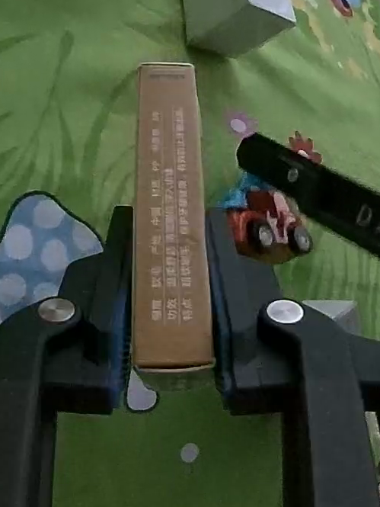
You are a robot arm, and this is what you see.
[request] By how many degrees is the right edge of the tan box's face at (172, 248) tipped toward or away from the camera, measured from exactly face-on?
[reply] 2 degrees away
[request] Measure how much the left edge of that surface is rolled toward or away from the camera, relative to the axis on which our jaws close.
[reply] 0 degrees
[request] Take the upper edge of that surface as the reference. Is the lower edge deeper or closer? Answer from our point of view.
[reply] closer
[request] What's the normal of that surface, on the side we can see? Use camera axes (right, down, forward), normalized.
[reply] (0.07, -0.41, -0.91)
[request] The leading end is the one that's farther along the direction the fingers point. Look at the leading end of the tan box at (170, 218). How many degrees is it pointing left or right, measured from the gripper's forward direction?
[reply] 0 degrees
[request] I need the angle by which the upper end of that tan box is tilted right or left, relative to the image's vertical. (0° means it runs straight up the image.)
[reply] 1 degree left
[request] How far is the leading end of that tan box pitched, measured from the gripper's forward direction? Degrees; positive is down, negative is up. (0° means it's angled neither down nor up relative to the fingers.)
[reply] -32
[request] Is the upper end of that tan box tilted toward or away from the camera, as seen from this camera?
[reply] away
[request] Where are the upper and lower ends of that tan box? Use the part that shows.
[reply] (167, 62) and (173, 373)
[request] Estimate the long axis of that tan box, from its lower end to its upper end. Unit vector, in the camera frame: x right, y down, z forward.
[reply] (-0.04, -0.91, 0.40)
